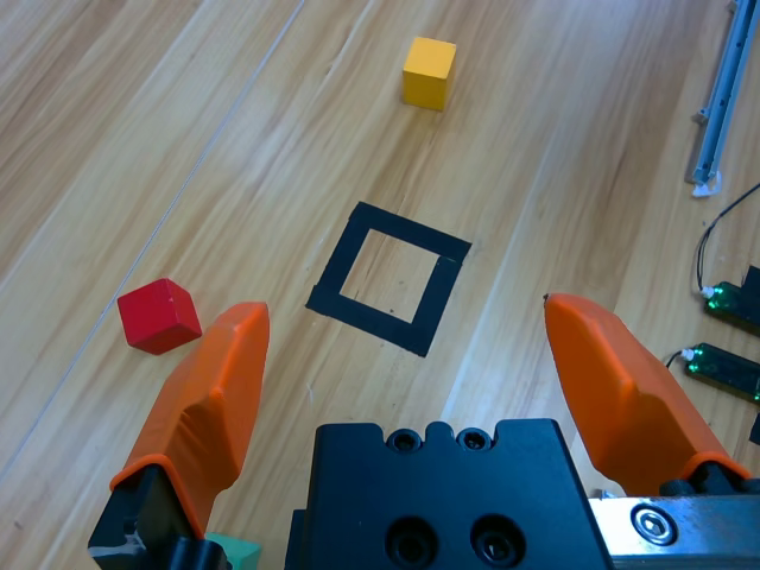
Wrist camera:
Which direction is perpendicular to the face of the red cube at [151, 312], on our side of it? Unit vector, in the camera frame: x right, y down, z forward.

x=-0.09, y=-0.30, z=-0.95

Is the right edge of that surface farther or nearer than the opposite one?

Nearer.

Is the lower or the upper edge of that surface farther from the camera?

Upper.

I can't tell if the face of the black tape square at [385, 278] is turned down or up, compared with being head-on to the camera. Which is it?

Up.

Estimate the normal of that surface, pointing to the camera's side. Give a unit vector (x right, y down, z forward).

x=-0.07, y=-0.33, z=-0.94

